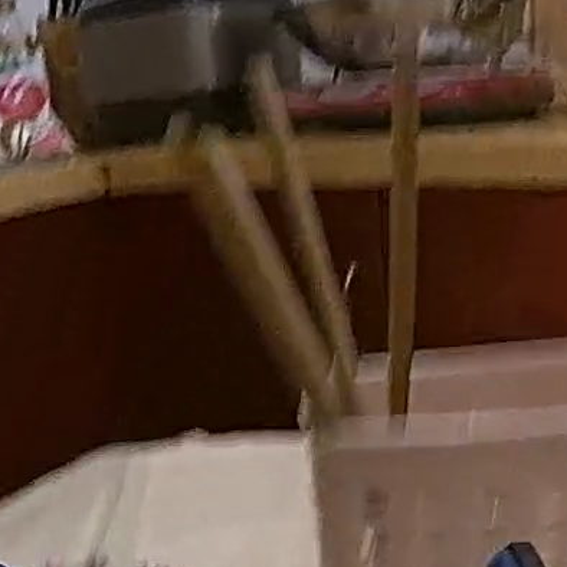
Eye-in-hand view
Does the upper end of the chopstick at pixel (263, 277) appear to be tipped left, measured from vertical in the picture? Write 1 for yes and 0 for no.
1
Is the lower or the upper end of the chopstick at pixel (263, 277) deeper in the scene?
The lower end.
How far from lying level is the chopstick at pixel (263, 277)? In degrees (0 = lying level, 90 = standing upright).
65°.
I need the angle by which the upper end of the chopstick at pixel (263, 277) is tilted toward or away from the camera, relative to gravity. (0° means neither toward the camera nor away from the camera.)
17° toward the camera.
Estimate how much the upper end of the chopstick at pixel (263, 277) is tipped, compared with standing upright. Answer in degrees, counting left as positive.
20
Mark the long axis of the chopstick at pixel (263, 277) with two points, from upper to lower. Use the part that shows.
(191, 134) and (334, 420)
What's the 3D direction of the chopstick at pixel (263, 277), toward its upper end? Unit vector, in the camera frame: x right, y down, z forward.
[-0.39, -0.80, -0.47]
